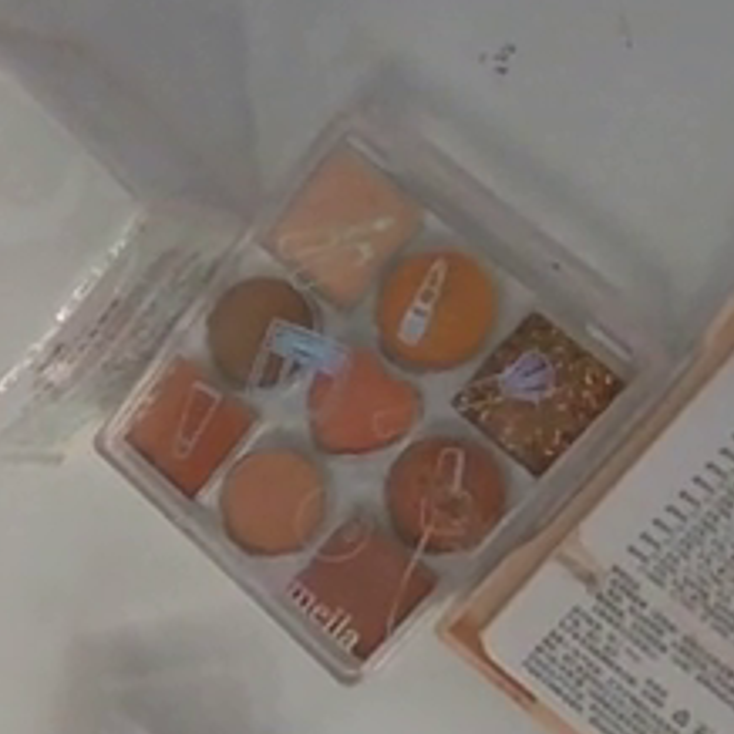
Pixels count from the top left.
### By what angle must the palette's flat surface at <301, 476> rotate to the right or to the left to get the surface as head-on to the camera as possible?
Turn it 19° right.

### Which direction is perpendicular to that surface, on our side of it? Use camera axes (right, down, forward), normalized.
[-0.28, -0.02, -0.96]

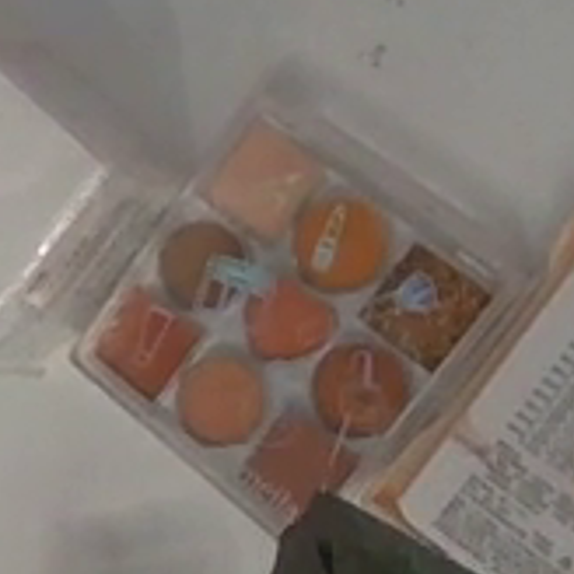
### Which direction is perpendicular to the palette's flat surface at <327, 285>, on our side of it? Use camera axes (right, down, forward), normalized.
[-0.31, -0.06, -0.95]

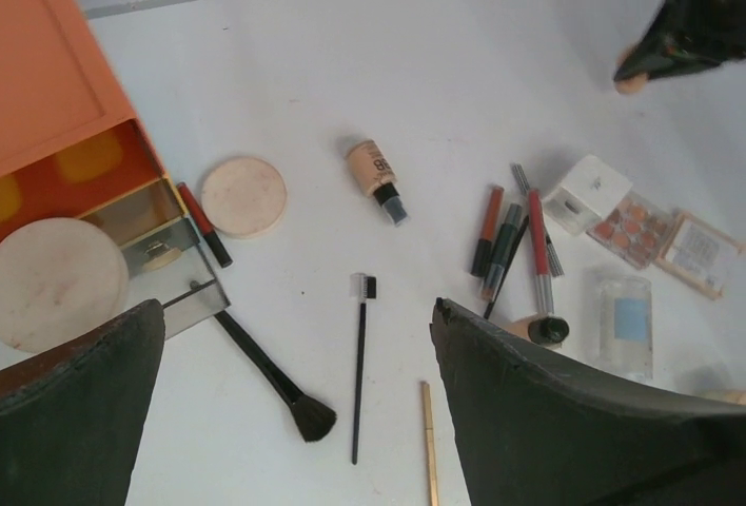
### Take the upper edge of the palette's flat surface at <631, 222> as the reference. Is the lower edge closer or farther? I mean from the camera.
Closer.

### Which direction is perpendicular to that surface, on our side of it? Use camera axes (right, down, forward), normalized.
[0.17, -0.33, -0.93]

